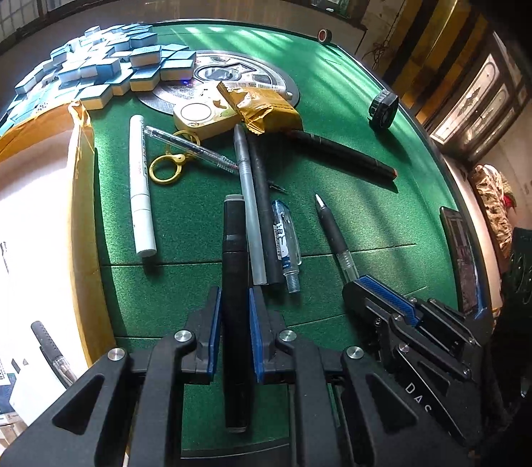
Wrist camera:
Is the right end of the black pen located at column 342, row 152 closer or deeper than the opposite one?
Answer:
deeper
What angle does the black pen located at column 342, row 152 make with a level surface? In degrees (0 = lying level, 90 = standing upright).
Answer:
1°
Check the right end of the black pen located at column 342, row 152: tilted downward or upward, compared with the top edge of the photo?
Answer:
down
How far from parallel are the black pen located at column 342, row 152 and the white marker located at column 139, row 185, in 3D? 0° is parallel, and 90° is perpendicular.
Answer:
63°
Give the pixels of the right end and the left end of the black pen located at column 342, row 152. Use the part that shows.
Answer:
column 396, row 178 and column 286, row 131
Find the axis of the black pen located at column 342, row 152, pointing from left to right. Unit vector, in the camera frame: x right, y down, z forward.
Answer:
x=0.95, y=0.22, z=0.21
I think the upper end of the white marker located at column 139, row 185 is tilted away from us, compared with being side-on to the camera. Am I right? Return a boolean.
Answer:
true
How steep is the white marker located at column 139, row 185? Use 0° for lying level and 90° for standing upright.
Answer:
0°
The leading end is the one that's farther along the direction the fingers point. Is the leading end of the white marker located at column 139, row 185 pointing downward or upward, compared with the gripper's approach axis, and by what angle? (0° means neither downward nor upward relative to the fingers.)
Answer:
54° up
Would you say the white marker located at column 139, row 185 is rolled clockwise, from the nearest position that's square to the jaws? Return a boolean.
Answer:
false
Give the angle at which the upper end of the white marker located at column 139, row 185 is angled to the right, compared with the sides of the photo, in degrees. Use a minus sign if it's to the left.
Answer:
-4
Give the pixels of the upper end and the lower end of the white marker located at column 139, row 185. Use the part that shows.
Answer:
column 137, row 115 and column 147, row 256
